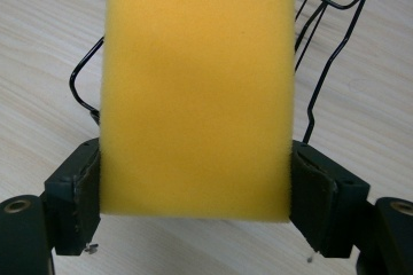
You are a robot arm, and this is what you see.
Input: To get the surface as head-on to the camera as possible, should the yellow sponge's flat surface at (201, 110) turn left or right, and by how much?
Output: Turn it left by 6 degrees.
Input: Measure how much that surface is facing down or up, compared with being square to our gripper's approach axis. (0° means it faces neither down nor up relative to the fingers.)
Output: Up by 18 degrees.
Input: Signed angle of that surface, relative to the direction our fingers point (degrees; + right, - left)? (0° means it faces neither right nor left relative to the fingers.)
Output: -2
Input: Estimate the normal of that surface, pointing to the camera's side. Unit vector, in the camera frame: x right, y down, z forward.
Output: (0.13, 0.00, -0.99)
